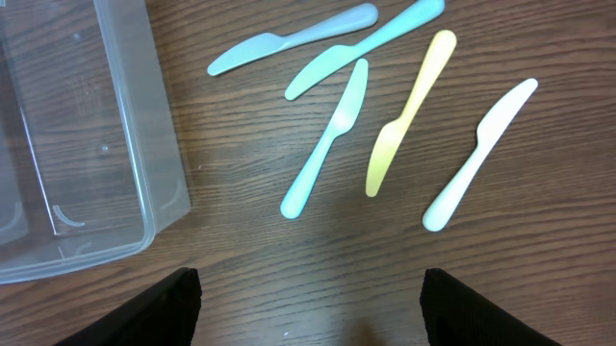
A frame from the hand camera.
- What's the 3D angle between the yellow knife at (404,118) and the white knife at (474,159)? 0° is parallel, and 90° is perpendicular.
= 3°.
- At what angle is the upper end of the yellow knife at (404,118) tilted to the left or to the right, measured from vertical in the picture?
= 29° to the right.
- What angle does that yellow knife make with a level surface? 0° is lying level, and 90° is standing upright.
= 0°.
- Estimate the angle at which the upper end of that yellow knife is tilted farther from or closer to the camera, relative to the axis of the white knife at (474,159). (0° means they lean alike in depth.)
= 2° closer to the camera.
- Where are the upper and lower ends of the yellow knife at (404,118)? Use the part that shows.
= (452,31) and (362,193)
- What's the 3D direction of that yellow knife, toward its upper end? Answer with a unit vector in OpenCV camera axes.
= (0.47, -0.88, -0.11)
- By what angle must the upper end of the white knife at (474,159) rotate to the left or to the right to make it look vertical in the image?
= Turn it 32° to the left.
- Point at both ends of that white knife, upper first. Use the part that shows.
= (526,76) and (429,230)
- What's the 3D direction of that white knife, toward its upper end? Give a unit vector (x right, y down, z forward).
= (0.51, -0.86, -0.08)
